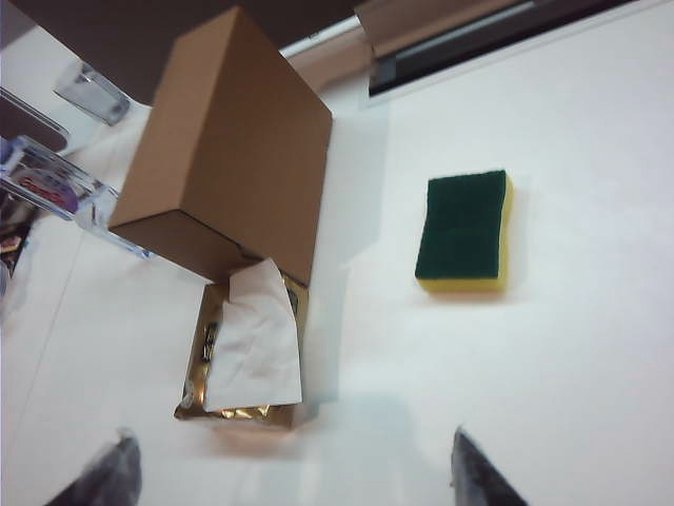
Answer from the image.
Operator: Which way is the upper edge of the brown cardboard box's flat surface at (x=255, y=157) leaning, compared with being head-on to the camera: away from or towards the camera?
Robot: away from the camera
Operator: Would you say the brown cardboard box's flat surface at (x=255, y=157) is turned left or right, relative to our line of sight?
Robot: right
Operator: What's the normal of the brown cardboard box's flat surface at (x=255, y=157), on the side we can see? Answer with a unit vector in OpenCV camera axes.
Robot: [0.84, -0.16, -0.53]
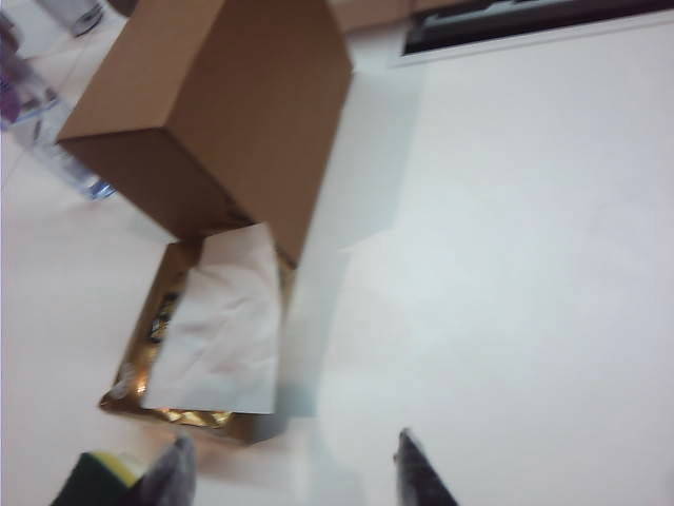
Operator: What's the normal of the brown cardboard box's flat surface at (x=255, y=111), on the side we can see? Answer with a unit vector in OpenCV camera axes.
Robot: [0.91, 0.04, -0.42]
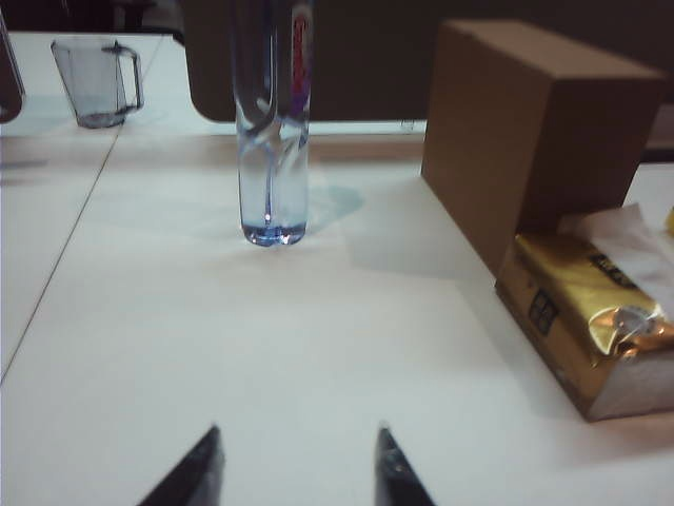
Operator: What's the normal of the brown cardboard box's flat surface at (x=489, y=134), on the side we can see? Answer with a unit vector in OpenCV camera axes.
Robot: [-0.99, 0.08, -0.14]
